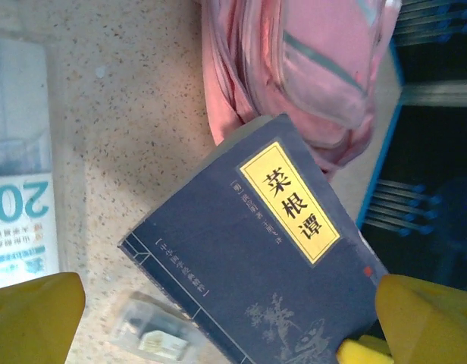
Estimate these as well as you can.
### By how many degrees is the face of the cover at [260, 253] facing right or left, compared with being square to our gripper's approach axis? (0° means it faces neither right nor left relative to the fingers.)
right by 21 deg

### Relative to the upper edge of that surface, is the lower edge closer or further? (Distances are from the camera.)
further

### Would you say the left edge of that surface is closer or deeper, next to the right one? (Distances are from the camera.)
closer

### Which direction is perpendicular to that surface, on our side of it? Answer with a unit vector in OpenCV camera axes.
[0.35, 0.11, -0.93]

